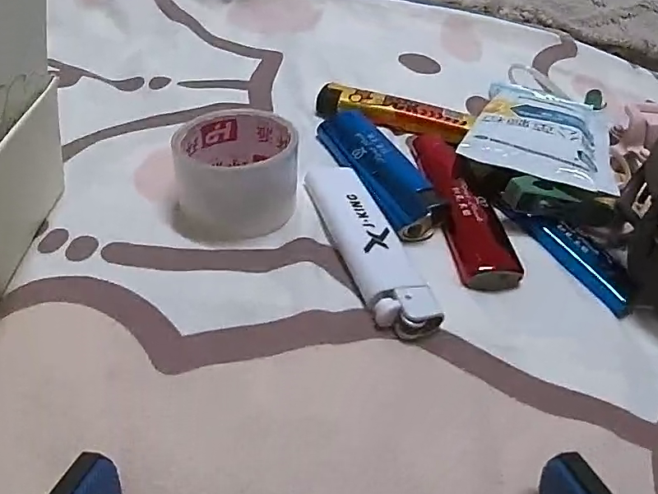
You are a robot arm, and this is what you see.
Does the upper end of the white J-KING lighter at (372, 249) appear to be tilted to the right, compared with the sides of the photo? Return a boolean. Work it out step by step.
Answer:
Ends: upper (322, 160); lower (419, 339)
Result: False
